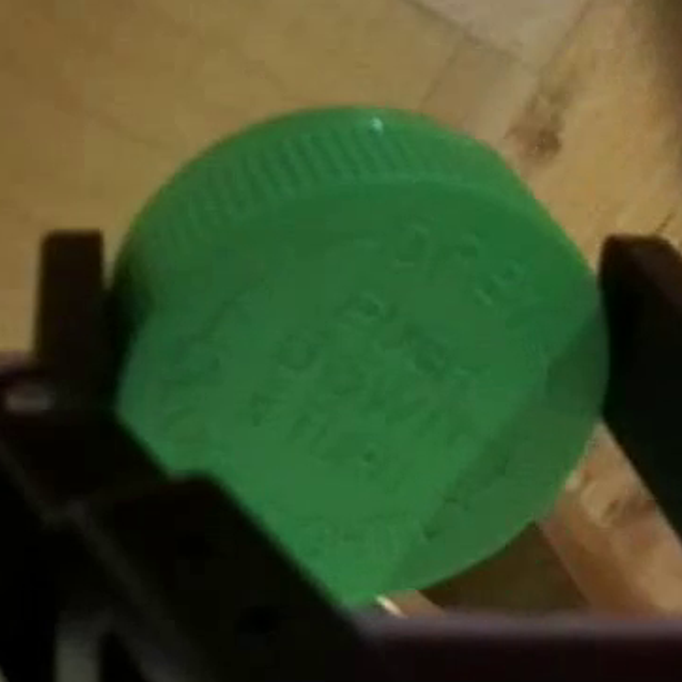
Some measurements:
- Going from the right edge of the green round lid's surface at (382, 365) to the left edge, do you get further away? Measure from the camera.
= No.
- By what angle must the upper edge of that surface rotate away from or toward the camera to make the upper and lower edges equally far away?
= Turn it 27 degrees away from the camera.
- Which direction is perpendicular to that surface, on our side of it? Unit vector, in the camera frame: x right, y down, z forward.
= x=0.22, y=0.43, z=-0.88
